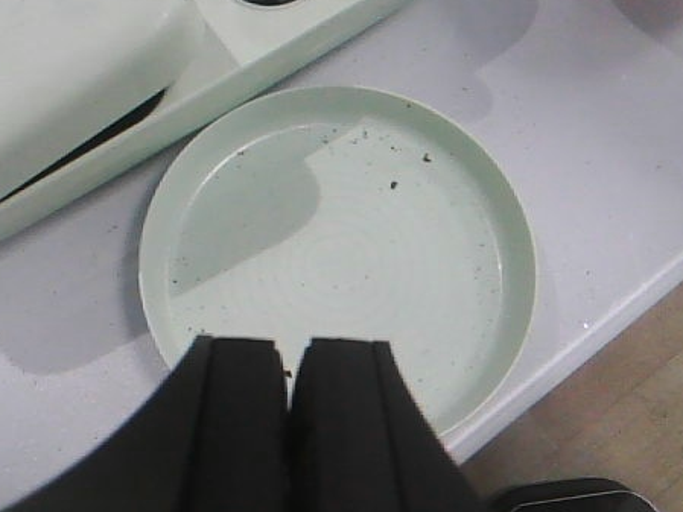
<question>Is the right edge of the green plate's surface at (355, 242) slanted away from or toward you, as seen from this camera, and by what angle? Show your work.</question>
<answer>Normal (right, down, forward): [0.08, -0.34, -0.94]
Result: away by 6 degrees</answer>
